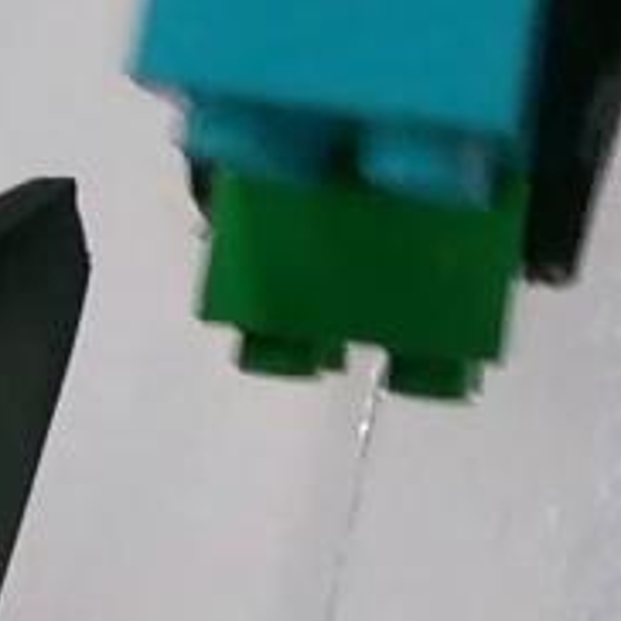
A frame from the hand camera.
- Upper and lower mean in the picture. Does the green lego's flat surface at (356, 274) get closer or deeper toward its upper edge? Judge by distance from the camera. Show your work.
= Normal (right, down, forward): x=-0.22, y=0.28, z=-0.93
Result: closer
